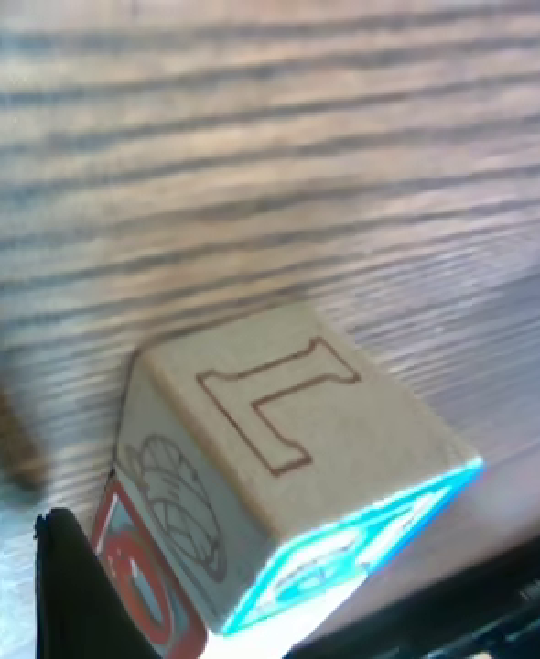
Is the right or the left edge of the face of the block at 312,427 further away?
right

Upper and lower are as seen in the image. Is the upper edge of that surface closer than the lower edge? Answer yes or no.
no

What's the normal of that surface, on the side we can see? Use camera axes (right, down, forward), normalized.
x=0.27, y=-0.69, z=-0.67

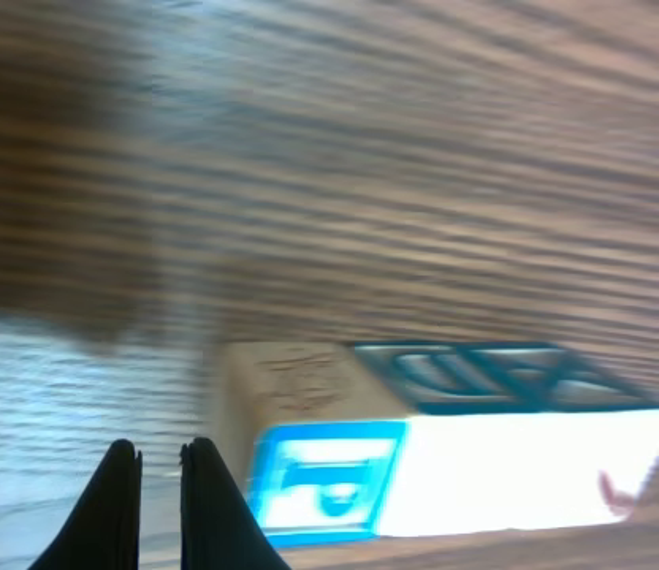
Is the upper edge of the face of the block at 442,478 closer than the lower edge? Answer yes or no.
yes

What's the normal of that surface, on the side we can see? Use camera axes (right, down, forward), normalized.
x=0.45, y=0.36, z=-0.82

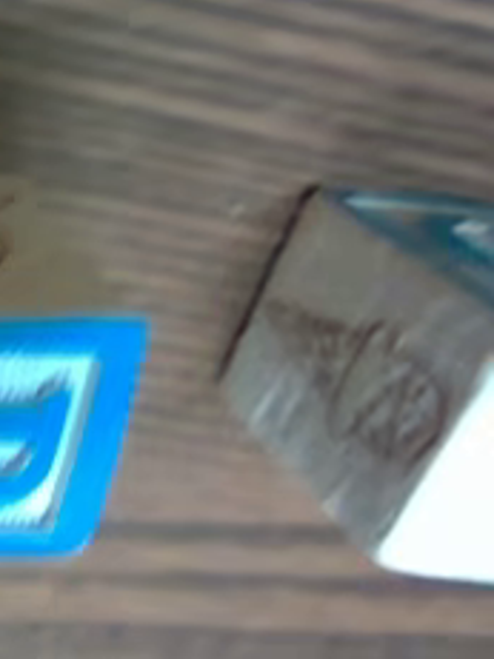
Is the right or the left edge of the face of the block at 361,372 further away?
left

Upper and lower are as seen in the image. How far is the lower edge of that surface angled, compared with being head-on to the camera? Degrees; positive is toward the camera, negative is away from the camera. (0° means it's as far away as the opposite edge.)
4

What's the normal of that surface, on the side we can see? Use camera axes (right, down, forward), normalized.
x=-0.81, y=-0.06, z=-0.58

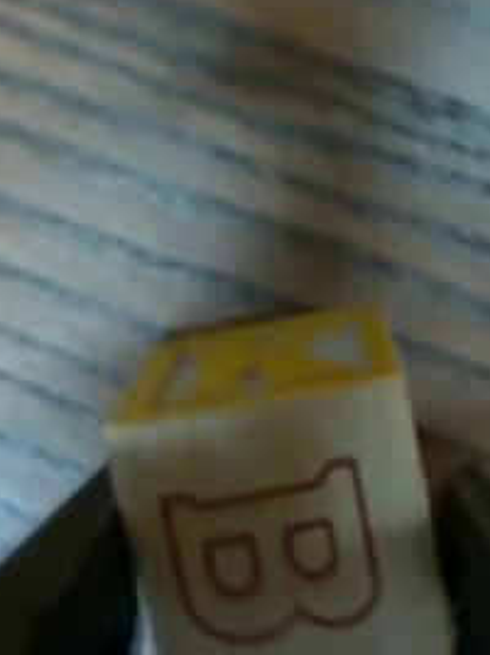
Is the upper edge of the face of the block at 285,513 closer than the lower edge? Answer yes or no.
yes

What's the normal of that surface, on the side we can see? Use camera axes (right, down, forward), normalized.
x=-0.04, y=0.17, z=-0.98

